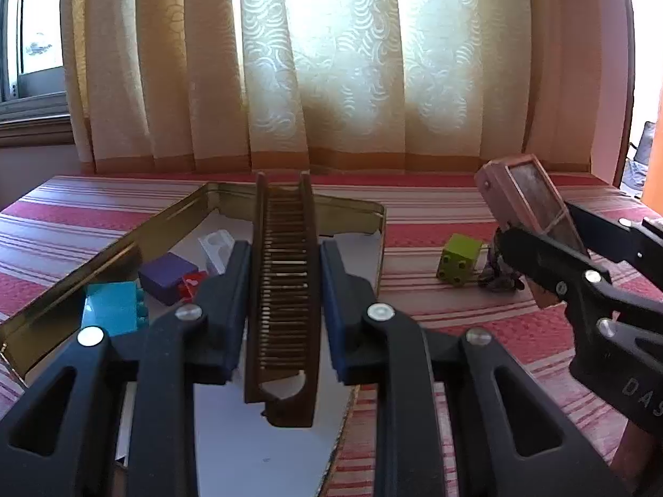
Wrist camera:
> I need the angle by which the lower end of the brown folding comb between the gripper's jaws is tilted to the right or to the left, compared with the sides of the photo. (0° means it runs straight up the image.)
To the left by 2 degrees.
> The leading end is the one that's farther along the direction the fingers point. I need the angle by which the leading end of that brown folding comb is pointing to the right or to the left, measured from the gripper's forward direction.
To the right by 2 degrees.
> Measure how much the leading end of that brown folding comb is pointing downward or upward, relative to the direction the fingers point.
Upward by 34 degrees.
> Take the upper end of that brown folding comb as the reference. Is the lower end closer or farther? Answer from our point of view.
Closer.
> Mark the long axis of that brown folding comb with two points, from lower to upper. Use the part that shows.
(x=279, y=427) and (x=288, y=173)
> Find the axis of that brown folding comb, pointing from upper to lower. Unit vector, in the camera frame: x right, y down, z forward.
[0.05, 0.89, -0.44]
